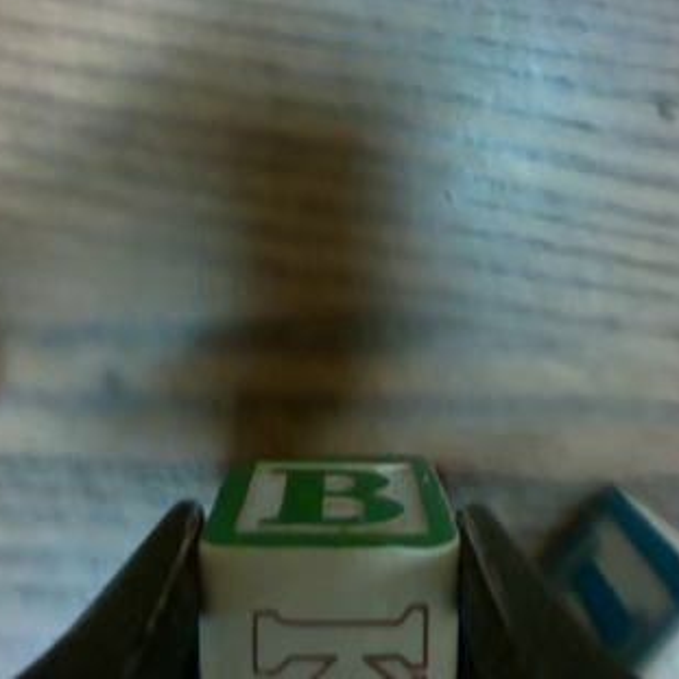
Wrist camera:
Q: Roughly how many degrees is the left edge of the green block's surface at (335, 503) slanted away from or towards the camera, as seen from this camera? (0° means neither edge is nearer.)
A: 1 degree towards
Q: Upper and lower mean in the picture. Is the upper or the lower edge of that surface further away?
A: upper
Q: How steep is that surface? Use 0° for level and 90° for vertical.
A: 90 degrees
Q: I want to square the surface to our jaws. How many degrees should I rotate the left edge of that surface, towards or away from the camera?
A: 0 degrees
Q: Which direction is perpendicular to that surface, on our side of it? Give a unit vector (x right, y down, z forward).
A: x=0.00, y=-0.98, z=-0.20
